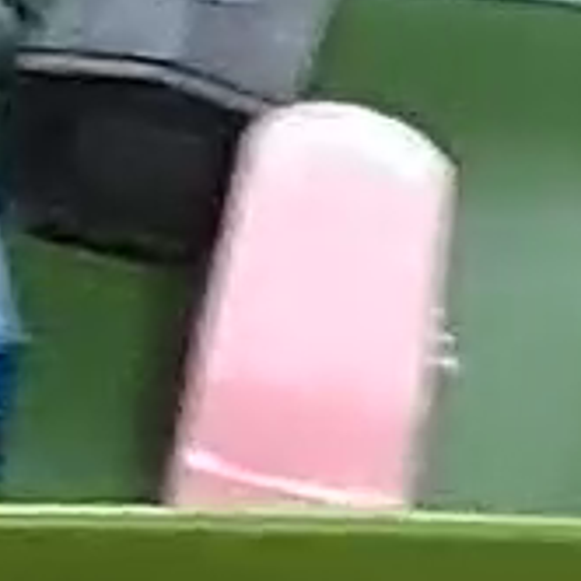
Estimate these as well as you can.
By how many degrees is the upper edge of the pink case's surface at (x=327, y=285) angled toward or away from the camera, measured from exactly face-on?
away by 47°
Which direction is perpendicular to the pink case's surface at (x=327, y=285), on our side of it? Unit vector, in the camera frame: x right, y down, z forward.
x=0.21, y=-0.71, z=-0.67
